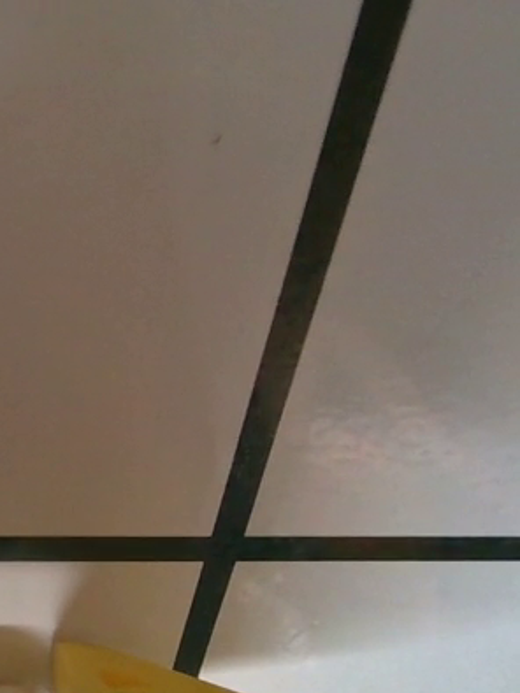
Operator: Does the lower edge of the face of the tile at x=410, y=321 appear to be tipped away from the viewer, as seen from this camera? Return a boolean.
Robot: True
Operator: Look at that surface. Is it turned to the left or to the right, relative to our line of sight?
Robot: Right
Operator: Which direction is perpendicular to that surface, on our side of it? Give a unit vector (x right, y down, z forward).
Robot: (0.37, 0.44, -0.82)
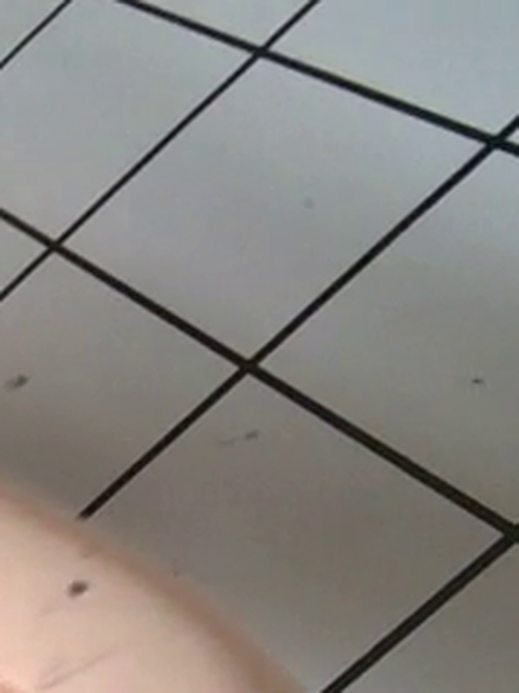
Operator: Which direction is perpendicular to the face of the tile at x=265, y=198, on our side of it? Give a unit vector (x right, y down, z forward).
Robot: (-0.17, -0.61, -0.77)
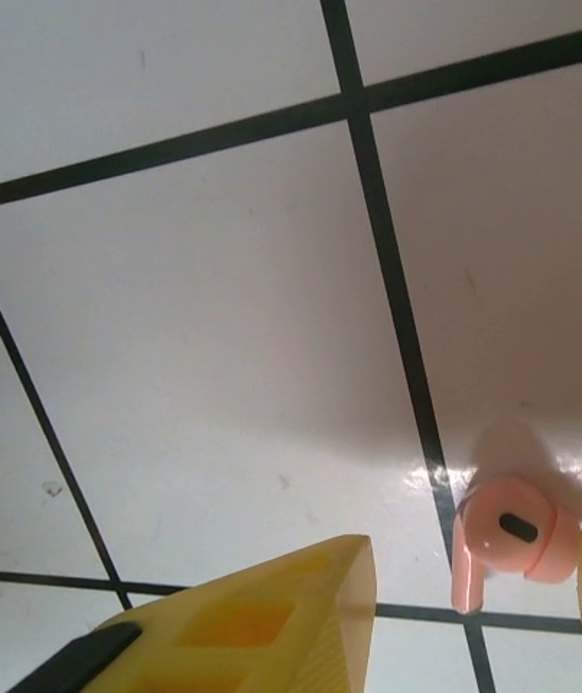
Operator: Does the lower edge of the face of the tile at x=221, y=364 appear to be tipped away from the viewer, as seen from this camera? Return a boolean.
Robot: True
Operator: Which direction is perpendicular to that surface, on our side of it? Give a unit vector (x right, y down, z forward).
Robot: (-0.53, 0.34, -0.77)
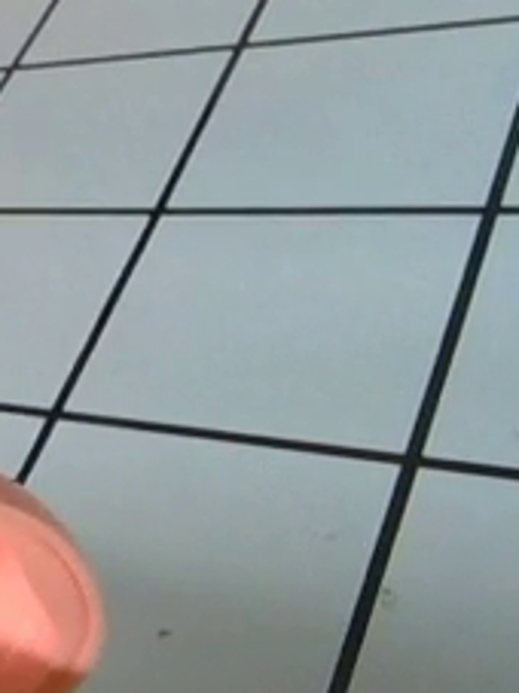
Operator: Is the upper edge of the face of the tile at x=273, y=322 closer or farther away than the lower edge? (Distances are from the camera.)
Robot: Farther away
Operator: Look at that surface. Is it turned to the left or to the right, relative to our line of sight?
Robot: Left
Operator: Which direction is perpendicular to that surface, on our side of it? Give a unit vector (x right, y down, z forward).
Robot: (-0.20, -0.69, -0.70)
